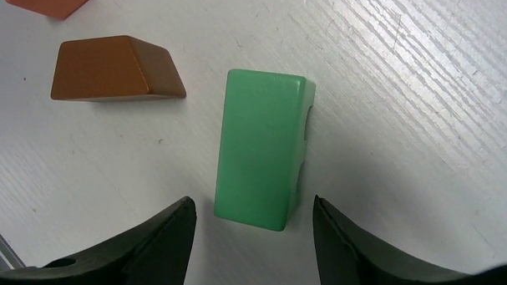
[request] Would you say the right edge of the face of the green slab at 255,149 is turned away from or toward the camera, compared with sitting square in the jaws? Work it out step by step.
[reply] Normal (right, down, forward): (-0.29, 0.05, -0.96)
Line between the fingertips: (1.00, 0.01, -0.04)
Result: Toward
